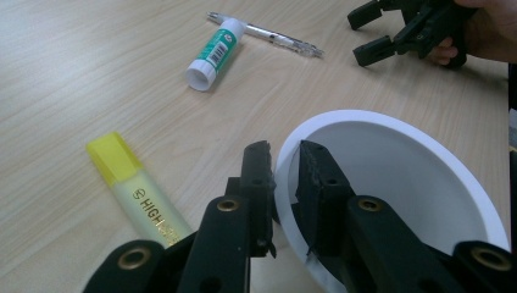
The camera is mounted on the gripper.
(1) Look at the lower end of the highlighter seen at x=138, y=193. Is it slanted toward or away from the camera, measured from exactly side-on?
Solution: Toward
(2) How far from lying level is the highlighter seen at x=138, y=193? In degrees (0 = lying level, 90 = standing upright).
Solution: 1°
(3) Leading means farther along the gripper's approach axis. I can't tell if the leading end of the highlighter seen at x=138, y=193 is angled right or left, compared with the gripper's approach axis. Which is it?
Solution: Left
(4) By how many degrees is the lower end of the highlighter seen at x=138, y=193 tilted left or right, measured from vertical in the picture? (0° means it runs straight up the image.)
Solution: 37° right
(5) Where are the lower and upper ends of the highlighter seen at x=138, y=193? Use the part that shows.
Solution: x=176, y=245 and x=97, y=138
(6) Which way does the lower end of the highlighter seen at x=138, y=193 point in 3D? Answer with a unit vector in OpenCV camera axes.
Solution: [0.68, 0.64, -0.35]
